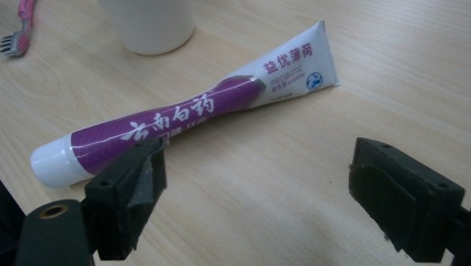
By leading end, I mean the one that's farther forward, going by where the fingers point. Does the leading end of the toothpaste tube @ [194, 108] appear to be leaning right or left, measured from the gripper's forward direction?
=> right
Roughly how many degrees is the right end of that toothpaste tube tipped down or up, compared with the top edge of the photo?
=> up by 22°
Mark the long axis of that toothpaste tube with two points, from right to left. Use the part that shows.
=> [332, 52] and [34, 172]
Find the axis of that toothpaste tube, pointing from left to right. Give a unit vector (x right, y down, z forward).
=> (0.90, -0.39, 0.17)
